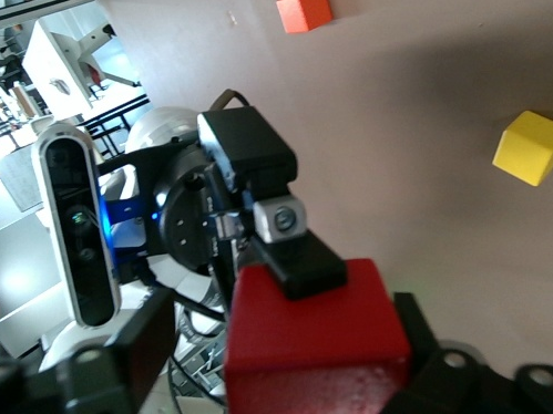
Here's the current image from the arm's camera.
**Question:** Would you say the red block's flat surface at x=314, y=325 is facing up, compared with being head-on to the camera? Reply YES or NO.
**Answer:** YES

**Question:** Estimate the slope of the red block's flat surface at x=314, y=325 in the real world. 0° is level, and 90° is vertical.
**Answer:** 76 deg

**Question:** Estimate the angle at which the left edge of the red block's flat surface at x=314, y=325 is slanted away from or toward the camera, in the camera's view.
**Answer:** 7 deg away

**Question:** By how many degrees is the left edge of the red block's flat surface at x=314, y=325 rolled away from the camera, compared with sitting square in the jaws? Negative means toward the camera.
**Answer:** 4

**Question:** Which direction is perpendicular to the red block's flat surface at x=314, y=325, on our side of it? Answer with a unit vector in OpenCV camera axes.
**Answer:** x=-0.11, y=-0.90, z=-0.41

